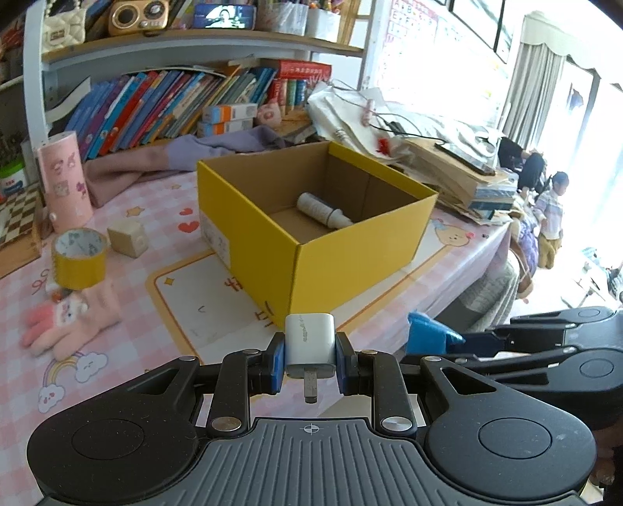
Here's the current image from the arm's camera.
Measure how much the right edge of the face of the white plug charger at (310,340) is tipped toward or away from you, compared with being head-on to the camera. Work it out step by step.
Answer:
Normal (right, down, forward): (-0.03, -0.74, -0.68)
Result: 2 degrees toward
